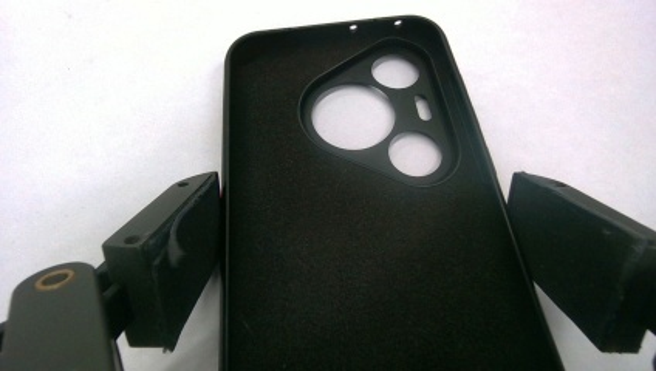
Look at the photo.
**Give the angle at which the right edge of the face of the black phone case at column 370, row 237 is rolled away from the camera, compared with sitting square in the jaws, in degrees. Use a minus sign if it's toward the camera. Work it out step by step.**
Normal (right, down, forward): x=-0.02, y=-0.43, z=-0.90
Line between the fingertips: x=1.00, y=0.00, z=0.00
Result: -1

